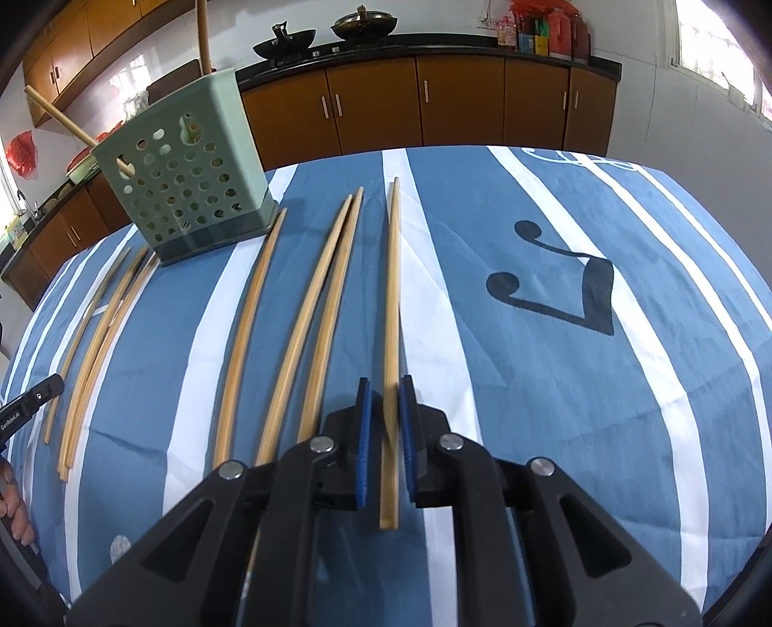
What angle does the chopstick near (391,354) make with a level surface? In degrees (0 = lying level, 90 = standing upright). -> 0°
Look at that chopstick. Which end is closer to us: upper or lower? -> Lower
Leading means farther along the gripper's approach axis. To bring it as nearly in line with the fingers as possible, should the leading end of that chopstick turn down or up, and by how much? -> Turn it down by 36°
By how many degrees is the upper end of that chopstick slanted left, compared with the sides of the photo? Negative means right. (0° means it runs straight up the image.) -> -1
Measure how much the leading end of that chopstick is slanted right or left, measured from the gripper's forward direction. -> Right by 2°
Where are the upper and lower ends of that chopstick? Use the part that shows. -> (394,177) and (386,529)
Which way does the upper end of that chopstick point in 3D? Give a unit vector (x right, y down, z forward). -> (0.03, -0.77, 0.63)
